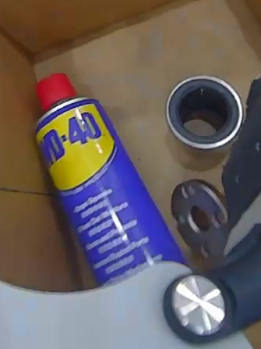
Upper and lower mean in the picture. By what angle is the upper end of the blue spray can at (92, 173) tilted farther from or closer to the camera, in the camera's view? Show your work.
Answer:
Ends: upper (46, 77); lower (145, 285)
Axis, lower to upper (right, down, forward): [-0.47, -0.87, 0.17]
Result: farther by 13 degrees
